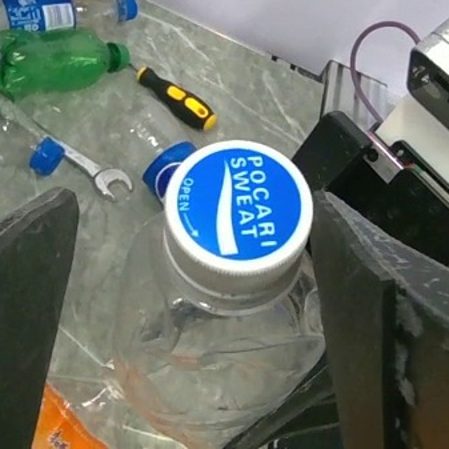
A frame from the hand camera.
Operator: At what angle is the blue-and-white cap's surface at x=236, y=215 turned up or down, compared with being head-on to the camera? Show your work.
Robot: Normal (right, down, forward): [0.07, -0.36, -0.93]
Result: up by 22 deg
